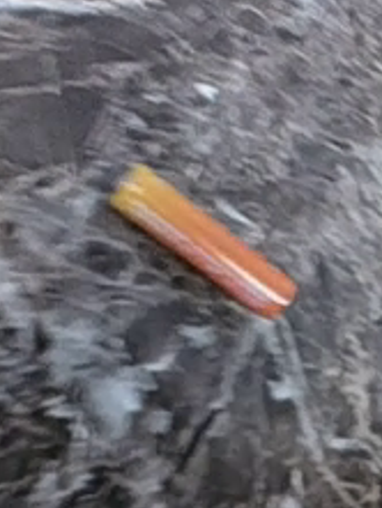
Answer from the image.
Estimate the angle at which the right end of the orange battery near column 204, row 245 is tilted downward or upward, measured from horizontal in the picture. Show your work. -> Ends: right column 285, row 309; left column 122, row 183
Result: Down by 38 deg
